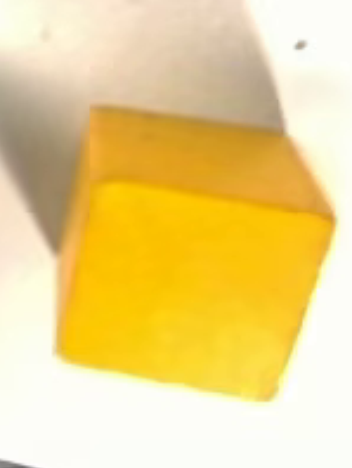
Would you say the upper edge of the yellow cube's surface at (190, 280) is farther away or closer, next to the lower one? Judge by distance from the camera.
closer
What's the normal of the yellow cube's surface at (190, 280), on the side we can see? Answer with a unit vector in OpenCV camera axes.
(0.07, 0.40, -0.91)
